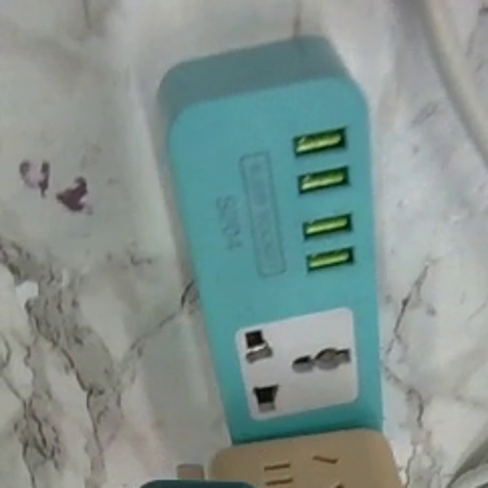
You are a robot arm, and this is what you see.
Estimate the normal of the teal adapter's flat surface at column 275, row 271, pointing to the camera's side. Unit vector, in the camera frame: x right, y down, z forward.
x=0.13, y=0.44, z=-0.89

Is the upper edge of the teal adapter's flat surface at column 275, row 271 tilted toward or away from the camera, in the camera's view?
toward the camera

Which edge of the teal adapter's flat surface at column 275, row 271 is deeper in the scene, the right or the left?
the right edge

